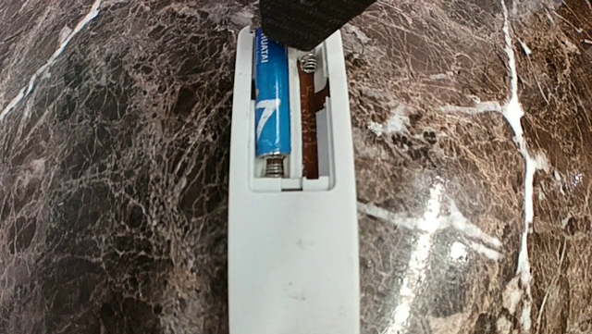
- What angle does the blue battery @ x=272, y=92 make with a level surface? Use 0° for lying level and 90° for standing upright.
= 7 degrees
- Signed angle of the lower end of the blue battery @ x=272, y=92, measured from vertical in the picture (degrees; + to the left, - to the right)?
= -2
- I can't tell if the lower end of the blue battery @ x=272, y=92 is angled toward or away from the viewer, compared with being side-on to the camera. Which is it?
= Toward the viewer
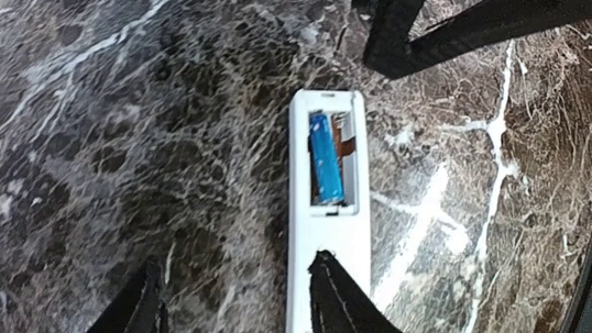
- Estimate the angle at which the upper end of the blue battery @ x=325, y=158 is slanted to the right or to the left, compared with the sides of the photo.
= 10 degrees to the left
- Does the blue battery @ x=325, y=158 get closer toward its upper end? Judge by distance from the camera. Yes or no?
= No
